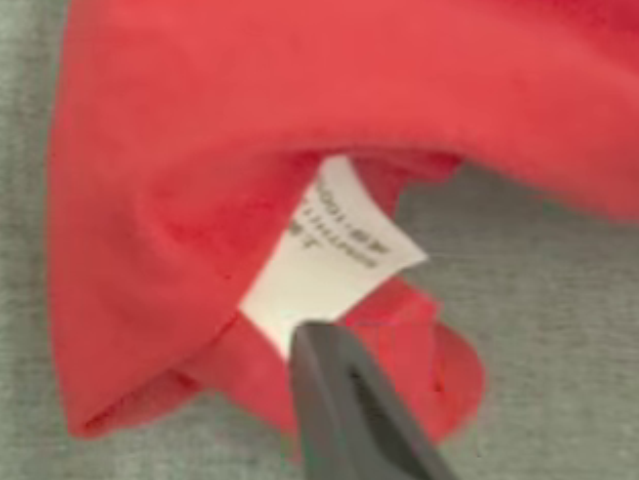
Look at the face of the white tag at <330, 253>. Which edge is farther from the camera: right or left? Right.
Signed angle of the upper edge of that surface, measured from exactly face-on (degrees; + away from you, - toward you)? 8
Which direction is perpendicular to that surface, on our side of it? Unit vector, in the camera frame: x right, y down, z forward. [0.65, -0.12, -0.75]
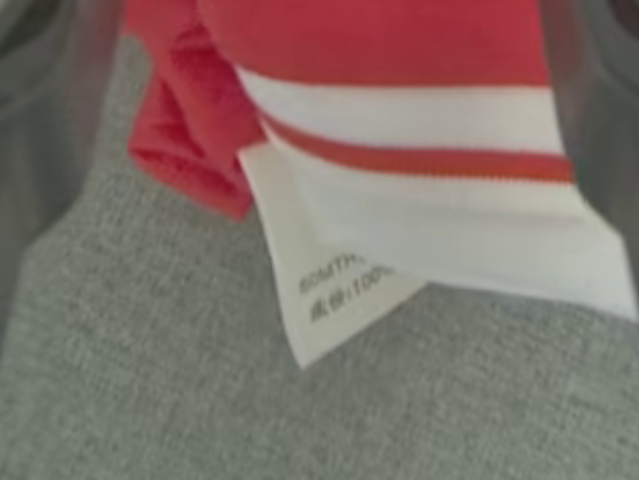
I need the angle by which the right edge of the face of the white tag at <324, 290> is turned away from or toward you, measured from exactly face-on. Away by 30 degrees.
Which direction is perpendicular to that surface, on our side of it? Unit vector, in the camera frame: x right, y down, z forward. [0.45, 0.36, -0.82]
